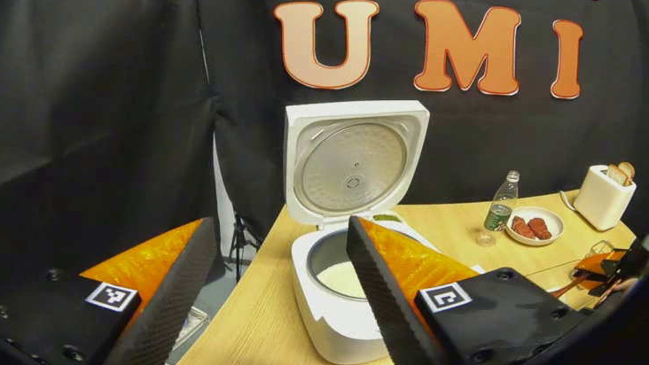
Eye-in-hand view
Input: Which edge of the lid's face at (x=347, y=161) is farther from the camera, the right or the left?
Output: right
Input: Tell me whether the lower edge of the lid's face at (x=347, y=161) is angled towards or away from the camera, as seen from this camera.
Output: away
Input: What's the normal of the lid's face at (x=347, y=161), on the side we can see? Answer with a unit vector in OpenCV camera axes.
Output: [0.28, 0.63, -0.73]
